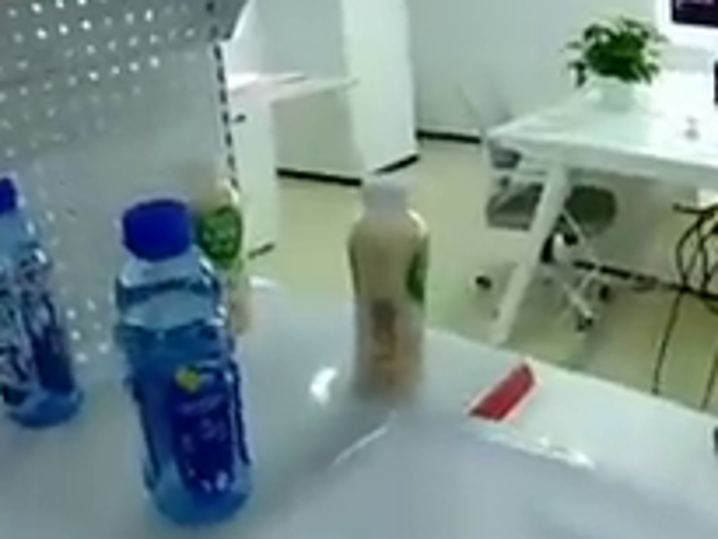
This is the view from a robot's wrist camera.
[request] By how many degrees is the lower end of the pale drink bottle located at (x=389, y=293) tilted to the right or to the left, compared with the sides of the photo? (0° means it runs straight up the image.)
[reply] 0°.
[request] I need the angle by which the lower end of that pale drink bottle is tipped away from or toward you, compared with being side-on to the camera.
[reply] 23° away.
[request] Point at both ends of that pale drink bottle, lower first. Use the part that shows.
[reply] (x=387, y=404) and (x=389, y=183)
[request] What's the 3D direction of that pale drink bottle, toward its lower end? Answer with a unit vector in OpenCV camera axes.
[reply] (0.01, 0.94, 0.35)
